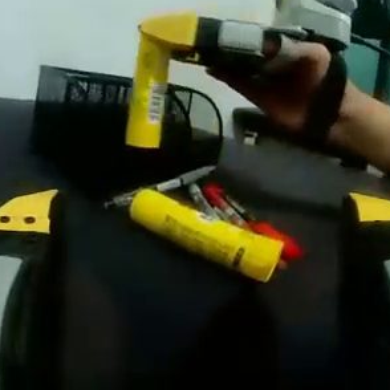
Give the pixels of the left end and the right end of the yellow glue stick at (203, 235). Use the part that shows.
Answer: (133, 198) and (277, 264)
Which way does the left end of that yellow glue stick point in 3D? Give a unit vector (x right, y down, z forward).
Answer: [-0.83, -0.37, 0.42]
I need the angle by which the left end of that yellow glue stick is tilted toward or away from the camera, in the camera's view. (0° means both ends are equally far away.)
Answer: away by 21 deg
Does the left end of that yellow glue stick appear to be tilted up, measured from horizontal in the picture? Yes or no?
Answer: yes
